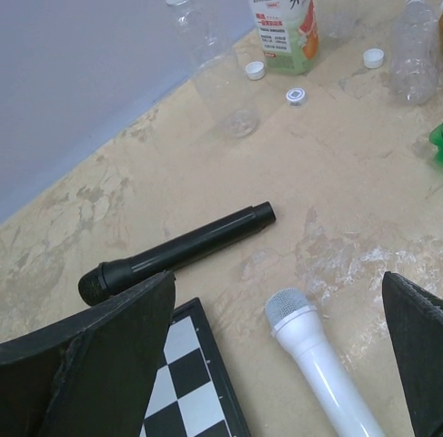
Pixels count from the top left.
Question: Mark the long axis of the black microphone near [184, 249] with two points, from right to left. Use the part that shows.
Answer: [273, 212] and [79, 292]

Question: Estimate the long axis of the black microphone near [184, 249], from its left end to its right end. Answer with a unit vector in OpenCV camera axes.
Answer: [0.92, -0.38, -0.05]

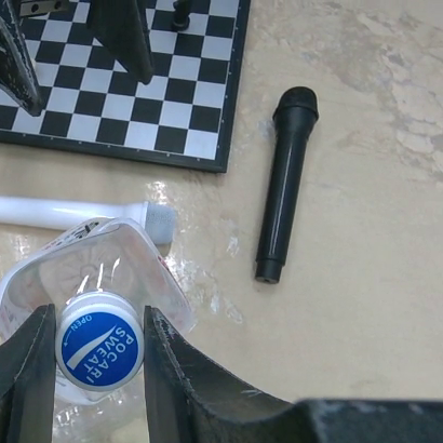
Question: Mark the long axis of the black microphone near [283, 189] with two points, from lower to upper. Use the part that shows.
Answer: [266, 283] and [302, 86]

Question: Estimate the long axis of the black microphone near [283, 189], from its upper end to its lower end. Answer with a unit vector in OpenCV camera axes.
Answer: [-0.19, 0.91, -0.36]

